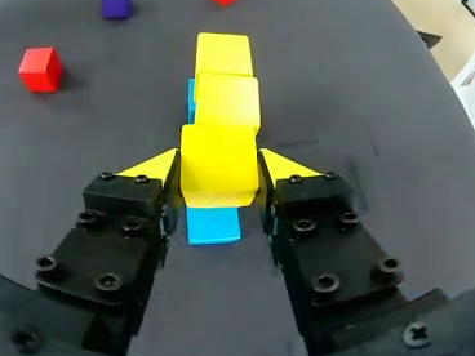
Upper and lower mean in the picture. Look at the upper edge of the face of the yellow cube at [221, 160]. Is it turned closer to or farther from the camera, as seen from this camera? farther
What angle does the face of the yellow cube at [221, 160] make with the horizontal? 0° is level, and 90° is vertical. 5°
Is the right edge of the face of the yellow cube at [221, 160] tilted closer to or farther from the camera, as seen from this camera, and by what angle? 3° farther
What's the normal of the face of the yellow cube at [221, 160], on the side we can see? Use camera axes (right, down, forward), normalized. [0.09, -0.37, -0.92]
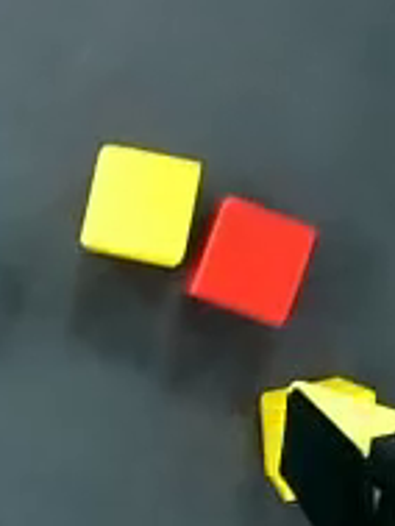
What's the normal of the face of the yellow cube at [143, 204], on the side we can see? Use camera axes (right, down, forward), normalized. [0.10, -0.03, -0.99]
